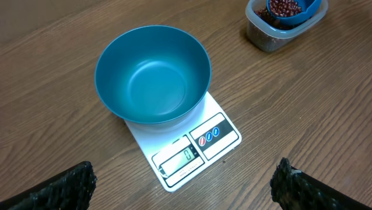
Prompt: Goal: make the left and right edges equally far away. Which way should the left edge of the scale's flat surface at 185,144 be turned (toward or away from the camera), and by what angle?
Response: Turn it away from the camera by 4 degrees

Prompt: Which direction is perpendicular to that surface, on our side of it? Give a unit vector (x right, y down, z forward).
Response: (0.06, -0.34, -0.94)

